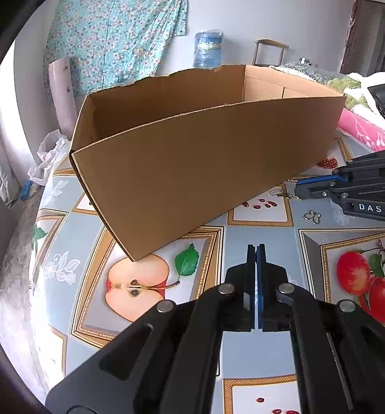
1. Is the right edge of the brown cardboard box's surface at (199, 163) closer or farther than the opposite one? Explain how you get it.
Normal (right, down, forward): [0.46, 0.63, -0.63]
Result: Farther.
